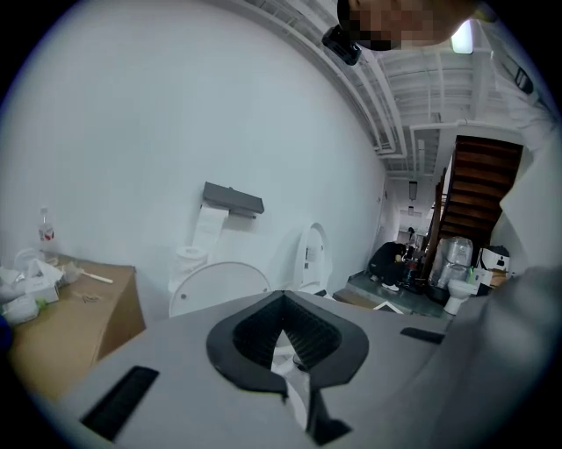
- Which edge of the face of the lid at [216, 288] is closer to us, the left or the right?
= left
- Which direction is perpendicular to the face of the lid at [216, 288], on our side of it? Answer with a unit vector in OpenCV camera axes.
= x=0.60, y=0.01, z=-0.80
